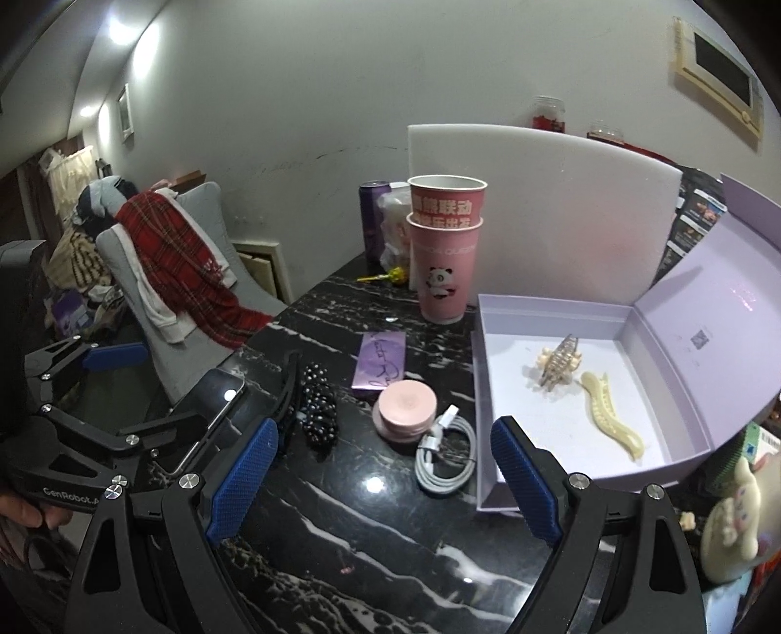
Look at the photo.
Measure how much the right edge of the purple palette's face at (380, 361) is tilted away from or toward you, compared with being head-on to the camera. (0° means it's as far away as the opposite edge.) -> Toward me by 8 degrees
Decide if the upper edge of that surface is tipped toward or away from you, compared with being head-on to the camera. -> Away from me
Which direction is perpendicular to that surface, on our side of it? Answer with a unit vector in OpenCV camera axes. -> [-0.08, -0.81, -0.59]
